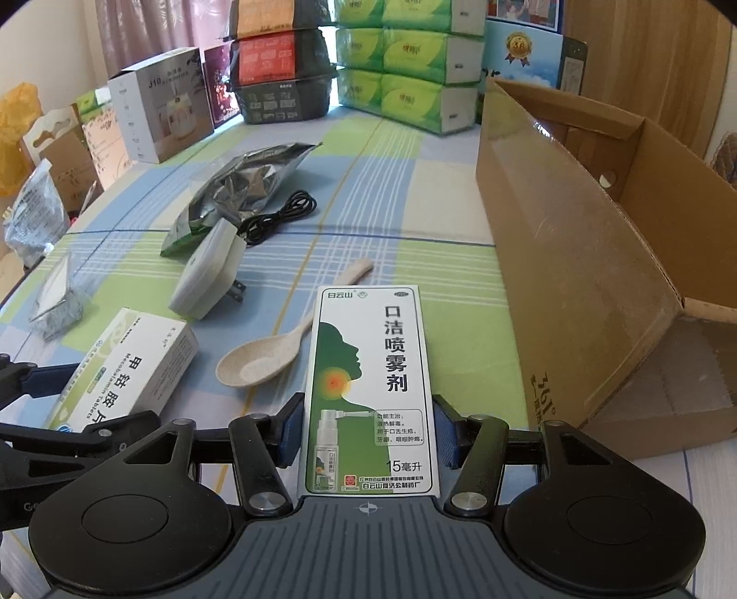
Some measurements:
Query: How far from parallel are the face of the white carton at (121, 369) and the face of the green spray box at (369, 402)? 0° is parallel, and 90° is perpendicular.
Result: 2°.
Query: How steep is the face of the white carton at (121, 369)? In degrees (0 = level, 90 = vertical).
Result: 3°.
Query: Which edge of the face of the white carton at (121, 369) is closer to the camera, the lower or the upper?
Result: The lower edge.
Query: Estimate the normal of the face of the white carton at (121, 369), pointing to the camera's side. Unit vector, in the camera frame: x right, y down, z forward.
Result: (0.00, -0.72, -0.69)
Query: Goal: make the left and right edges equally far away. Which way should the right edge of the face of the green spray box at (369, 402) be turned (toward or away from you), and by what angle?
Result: Turn it 1° away from me.
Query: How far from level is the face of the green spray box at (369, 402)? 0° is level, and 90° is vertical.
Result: 1°.
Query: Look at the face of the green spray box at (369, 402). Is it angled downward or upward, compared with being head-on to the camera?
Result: Upward.
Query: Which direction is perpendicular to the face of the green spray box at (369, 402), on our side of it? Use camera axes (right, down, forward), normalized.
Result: (-0.01, -0.69, -0.72)
